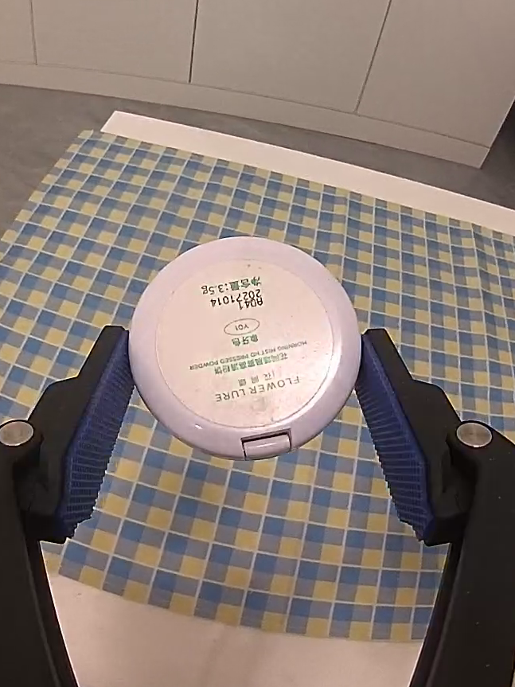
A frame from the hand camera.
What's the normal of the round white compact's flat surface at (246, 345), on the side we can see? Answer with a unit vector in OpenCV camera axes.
(0.02, -0.25, -0.97)
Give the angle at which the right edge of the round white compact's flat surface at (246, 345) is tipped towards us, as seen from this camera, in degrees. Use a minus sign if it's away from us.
0
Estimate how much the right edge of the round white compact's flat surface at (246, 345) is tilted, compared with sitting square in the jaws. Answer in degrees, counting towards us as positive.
2
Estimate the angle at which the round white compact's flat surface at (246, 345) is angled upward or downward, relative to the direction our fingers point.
45 degrees upward
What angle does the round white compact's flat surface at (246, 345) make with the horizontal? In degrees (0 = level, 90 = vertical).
17 degrees
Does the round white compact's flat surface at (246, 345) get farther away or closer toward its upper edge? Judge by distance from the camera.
Farther away
